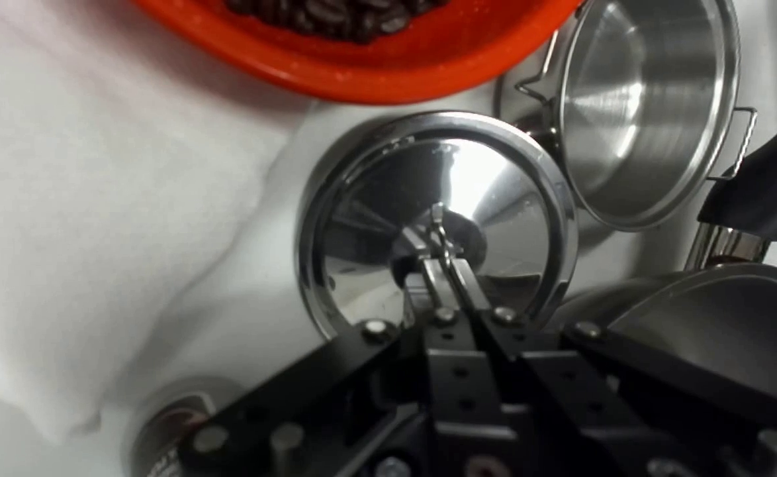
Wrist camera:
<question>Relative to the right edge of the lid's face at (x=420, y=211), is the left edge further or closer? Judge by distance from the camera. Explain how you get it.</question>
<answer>Normal (right, down, forward): x=0.27, y=0.26, z=-0.93
Result: closer</answer>
